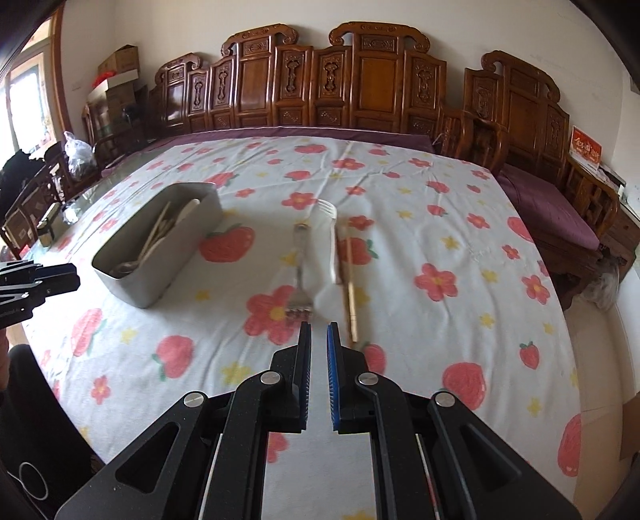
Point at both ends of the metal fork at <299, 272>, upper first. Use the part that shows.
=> <301, 223> and <298, 321>
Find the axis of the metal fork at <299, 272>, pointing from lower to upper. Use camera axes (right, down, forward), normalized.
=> [-0.04, -0.70, 0.72]
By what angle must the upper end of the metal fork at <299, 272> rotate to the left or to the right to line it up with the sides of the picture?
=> turn it 2 degrees left
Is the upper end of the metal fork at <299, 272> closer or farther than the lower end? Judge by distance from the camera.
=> farther
